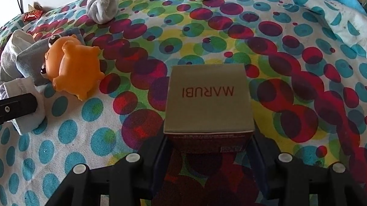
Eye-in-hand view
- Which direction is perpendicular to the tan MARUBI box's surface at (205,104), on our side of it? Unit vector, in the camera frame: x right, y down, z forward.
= (-0.15, -0.44, -0.89)
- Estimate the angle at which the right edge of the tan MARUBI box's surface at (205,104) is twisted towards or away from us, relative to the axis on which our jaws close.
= Towards us by 2°.
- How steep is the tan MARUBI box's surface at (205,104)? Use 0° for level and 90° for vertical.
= 4°.
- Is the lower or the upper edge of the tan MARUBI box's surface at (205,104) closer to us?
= The lower edge.
